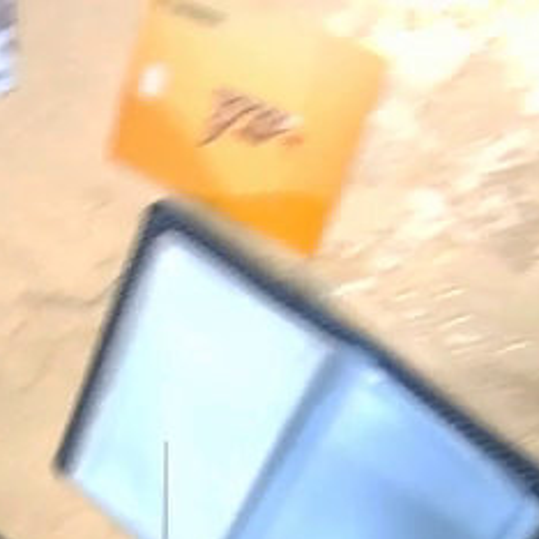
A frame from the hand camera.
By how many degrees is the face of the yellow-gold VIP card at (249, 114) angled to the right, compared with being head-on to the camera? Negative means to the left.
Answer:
-36
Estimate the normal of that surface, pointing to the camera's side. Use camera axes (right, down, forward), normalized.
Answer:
[-0.57, 0.00, -0.82]
